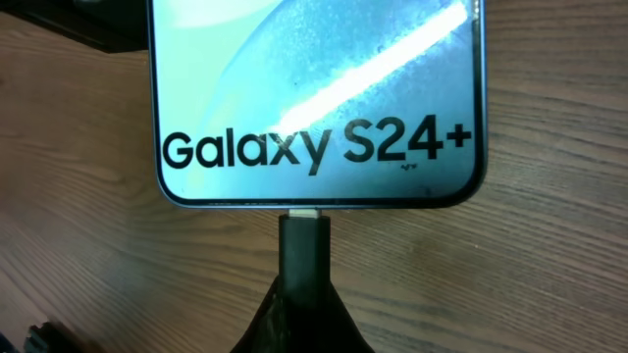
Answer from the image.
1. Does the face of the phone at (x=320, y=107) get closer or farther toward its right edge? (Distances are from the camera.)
Closer.
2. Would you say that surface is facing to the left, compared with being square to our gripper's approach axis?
Yes.
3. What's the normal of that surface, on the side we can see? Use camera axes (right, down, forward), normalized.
x=-0.20, y=0.10, z=-0.98
